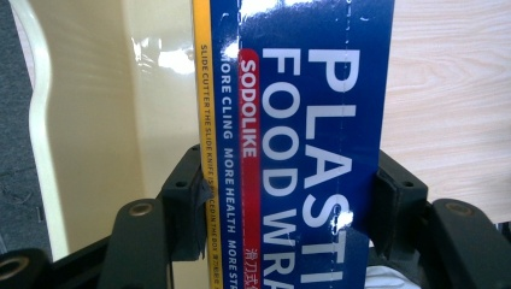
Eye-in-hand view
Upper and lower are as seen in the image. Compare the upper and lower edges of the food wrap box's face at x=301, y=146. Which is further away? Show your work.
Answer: Normal (right, down, forward): [0.06, 0.20, -0.98]
Result: lower
